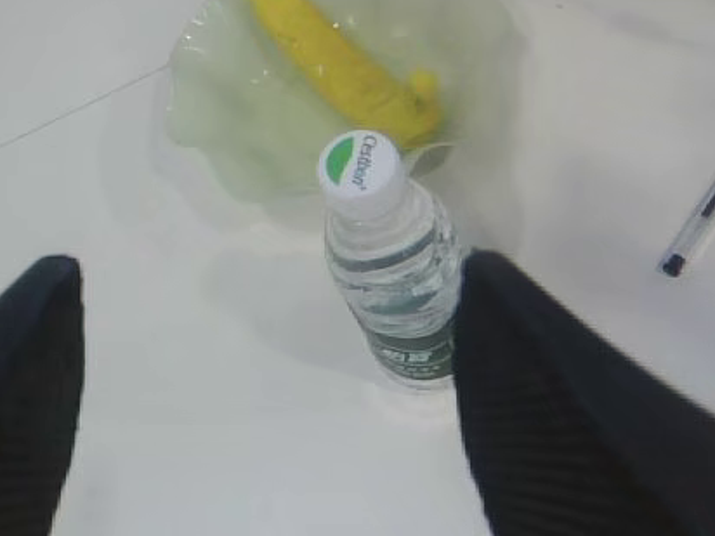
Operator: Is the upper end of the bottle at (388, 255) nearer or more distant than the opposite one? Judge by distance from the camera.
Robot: nearer
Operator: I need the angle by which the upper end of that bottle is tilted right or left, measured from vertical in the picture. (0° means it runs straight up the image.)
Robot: left by 17°
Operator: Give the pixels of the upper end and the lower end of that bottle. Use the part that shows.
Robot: (351, 132) and (428, 389)
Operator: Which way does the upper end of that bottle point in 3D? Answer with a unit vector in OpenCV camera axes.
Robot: x=-0.20, y=-0.61, z=-0.77
